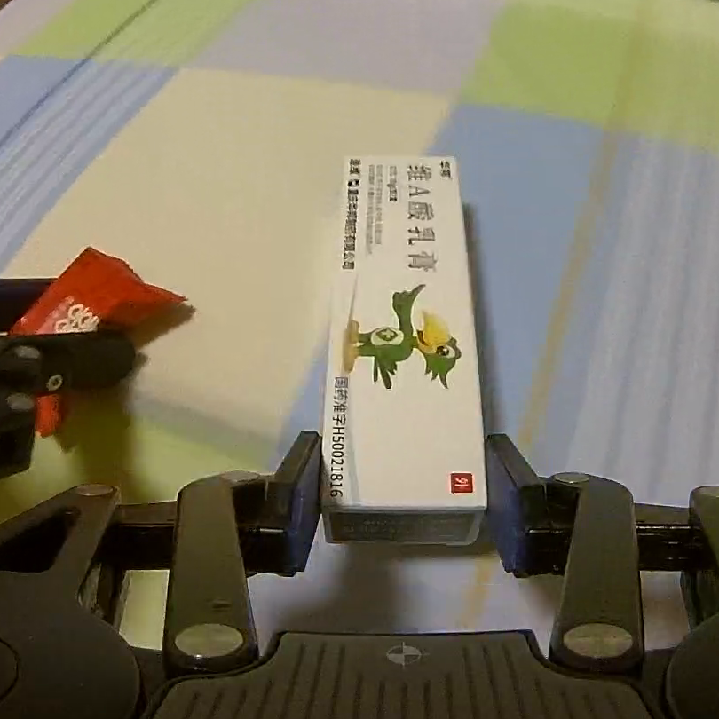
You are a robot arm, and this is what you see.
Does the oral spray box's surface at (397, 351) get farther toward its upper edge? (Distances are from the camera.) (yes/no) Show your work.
Normal (right, down, forward): x=-0.08, y=-0.57, z=-0.82
Result: Yes.

